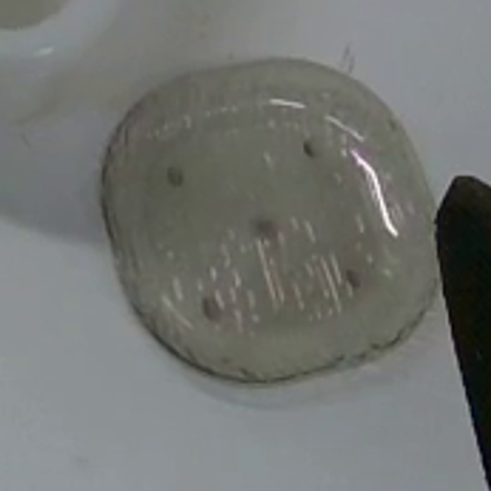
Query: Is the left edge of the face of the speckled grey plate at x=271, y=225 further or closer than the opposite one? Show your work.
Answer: Normal (right, down, forward): (0.17, -0.32, -0.93)
Result: closer
